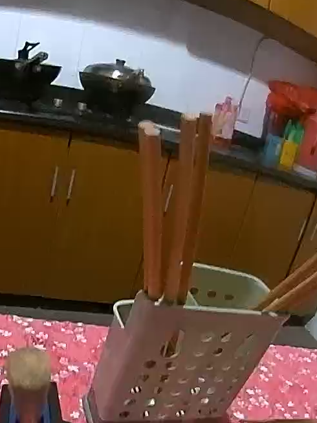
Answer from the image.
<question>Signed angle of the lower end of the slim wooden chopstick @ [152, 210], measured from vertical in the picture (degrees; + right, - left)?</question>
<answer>2</answer>
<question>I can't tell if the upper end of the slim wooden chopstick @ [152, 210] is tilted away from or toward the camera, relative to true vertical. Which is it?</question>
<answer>Toward</answer>
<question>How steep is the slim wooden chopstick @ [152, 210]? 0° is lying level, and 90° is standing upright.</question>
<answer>63°</answer>
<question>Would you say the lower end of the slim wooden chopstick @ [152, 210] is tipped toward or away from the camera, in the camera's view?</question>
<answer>Away</answer>
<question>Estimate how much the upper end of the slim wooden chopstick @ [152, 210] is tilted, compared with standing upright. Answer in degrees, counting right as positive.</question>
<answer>-15</answer>
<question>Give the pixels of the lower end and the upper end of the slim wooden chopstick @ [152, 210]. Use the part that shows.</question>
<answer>[152, 300] and [148, 121]</answer>
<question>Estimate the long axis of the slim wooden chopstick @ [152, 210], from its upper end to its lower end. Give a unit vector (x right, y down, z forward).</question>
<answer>(0.00, 0.80, 0.60)</answer>
